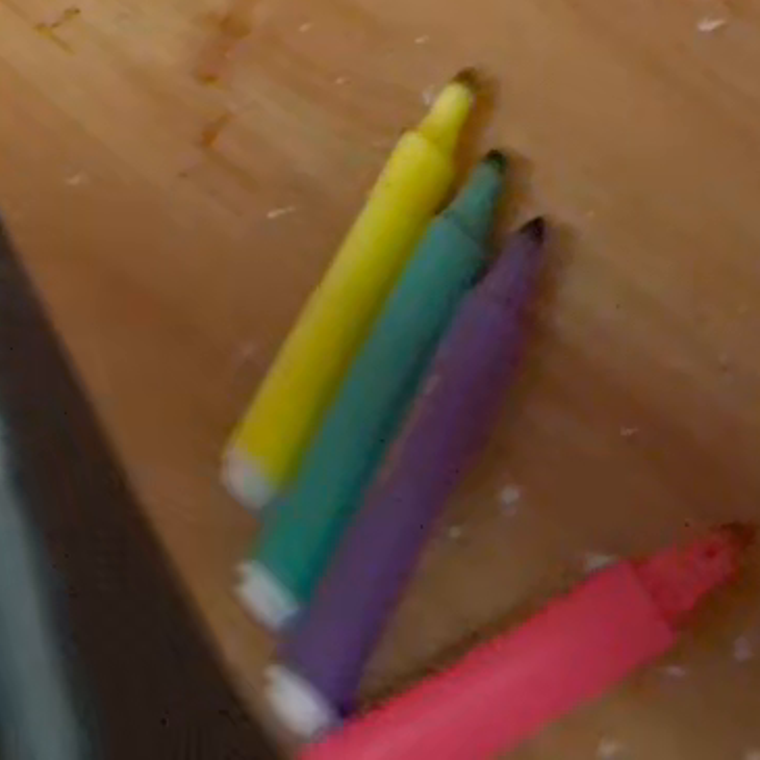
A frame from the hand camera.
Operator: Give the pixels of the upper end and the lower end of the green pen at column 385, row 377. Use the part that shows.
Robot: column 504, row 155 and column 257, row 615
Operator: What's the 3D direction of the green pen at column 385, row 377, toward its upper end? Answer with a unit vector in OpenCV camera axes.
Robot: (0.54, -0.79, 0.29)
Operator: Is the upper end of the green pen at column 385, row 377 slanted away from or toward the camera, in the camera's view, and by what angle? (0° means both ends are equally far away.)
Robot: Away by 17°.
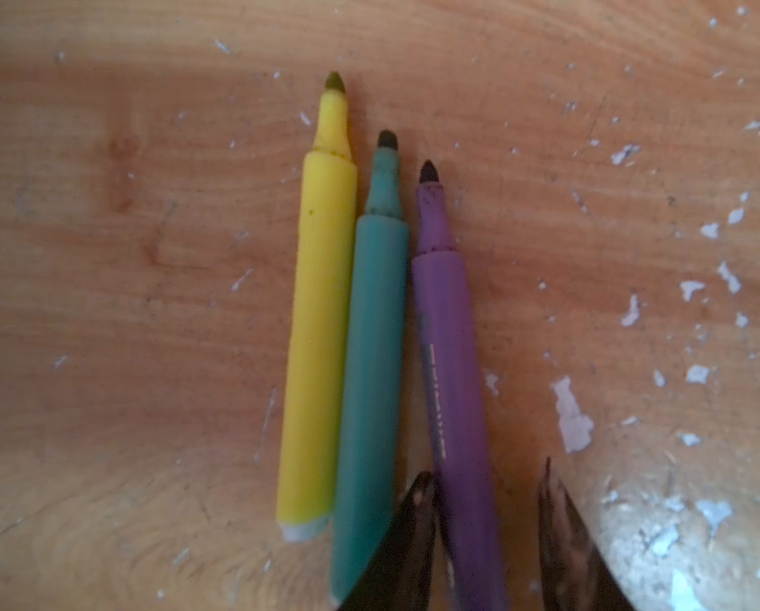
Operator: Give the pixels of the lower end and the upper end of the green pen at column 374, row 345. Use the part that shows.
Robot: column 360, row 601 and column 387, row 130
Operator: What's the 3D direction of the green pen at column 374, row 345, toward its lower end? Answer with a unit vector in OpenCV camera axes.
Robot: (-0.06, 1.00, -0.02)
